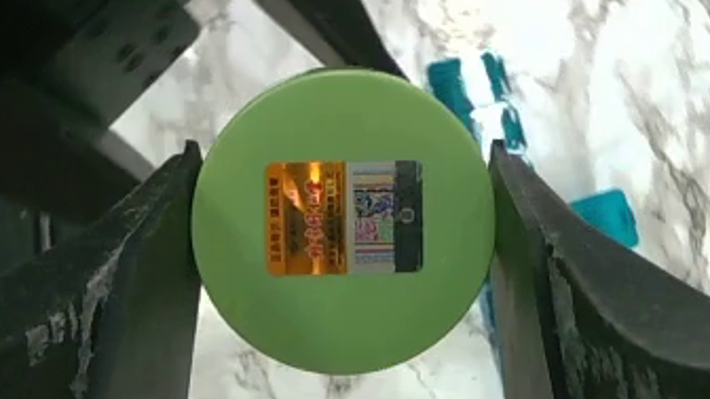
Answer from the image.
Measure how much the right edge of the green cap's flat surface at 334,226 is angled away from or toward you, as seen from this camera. 0°
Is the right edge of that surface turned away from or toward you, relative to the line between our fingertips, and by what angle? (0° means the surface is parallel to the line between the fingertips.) away by 4°
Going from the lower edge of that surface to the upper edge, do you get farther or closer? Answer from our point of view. closer
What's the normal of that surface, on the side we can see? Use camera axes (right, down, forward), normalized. x=0.03, y=0.16, z=-0.99
